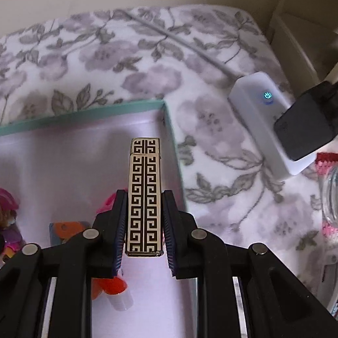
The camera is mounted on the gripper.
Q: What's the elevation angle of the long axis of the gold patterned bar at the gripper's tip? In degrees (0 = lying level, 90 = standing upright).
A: 17 degrees
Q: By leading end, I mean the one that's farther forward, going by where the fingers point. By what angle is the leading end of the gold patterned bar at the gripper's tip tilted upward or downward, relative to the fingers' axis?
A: upward by 35 degrees
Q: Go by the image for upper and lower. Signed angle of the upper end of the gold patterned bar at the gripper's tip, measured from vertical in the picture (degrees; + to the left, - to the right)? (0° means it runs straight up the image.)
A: -2
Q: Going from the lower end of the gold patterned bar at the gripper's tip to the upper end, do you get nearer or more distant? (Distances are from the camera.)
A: more distant
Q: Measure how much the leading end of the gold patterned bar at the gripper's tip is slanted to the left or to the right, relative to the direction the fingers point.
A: to the right by 2 degrees
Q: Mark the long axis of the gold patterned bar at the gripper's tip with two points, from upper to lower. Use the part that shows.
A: [145, 137] and [142, 256]
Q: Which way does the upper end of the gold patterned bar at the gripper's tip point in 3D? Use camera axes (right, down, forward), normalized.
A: (-0.05, -0.84, 0.53)
